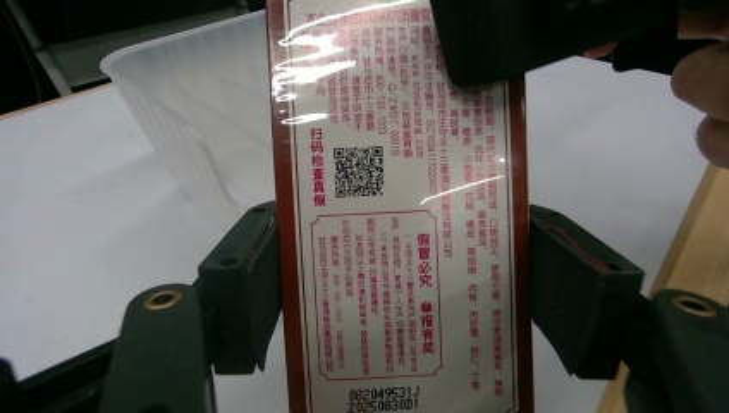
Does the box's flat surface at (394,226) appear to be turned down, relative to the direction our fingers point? No
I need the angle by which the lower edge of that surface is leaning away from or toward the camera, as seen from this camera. 7 deg away
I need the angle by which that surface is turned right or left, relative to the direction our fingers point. 0 deg
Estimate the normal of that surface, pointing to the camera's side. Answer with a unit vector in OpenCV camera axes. x=0.00, y=0.07, z=-1.00
